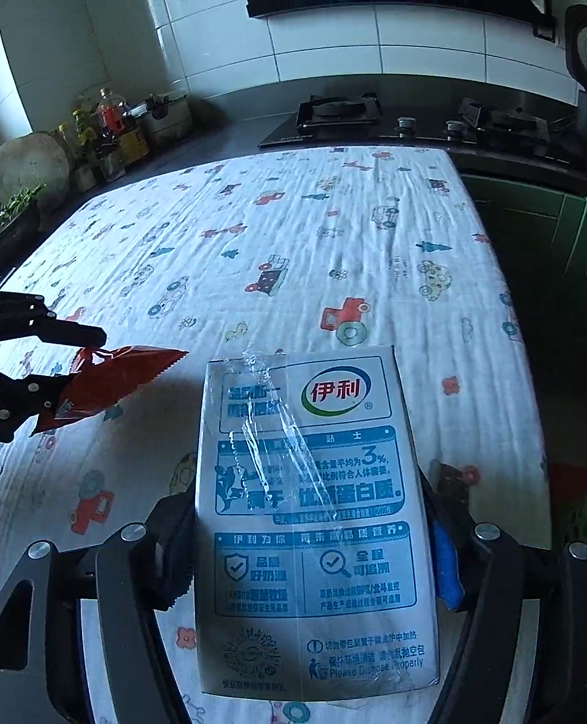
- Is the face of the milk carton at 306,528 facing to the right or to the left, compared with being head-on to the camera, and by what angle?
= 7° left.
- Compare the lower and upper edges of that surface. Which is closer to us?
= Lower.
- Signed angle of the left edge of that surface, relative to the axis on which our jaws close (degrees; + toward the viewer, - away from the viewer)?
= -8
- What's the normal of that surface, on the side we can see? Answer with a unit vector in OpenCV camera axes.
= [-0.16, -0.61, -0.77]
